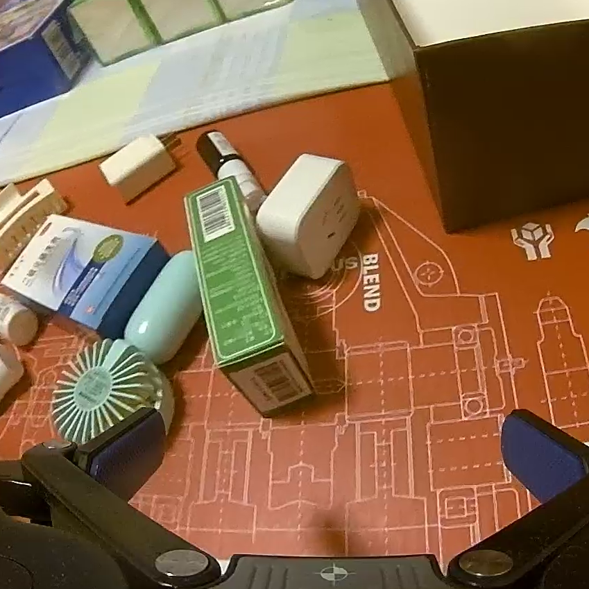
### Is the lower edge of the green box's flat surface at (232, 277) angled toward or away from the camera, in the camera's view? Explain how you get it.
Normal (right, down, forward): (-0.29, -0.57, -0.77)
Result: Toward.

